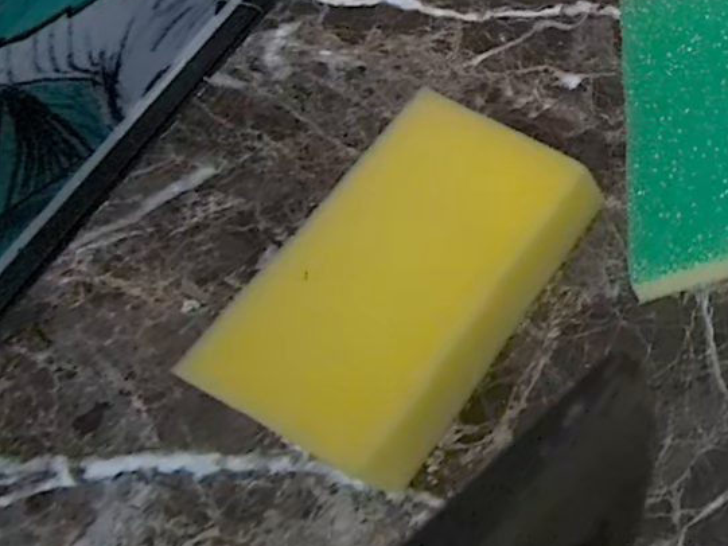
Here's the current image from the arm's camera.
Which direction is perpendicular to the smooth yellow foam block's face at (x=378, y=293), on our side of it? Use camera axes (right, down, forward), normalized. [-0.39, -0.36, -0.85]
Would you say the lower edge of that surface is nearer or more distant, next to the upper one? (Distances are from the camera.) nearer
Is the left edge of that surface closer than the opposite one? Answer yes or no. no
